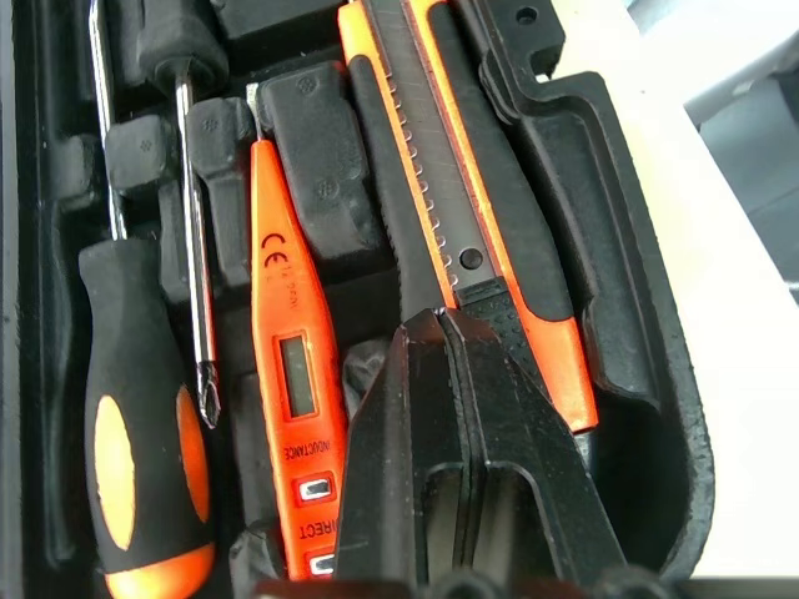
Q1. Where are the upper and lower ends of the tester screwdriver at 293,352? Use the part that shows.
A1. 267,138 and 321,577

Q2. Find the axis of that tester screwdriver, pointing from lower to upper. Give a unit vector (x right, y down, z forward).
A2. x=-0.18, y=-0.95, z=0.27

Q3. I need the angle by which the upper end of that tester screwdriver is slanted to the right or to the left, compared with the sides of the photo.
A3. 7° to the left

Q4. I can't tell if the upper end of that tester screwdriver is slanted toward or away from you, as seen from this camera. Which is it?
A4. away from me

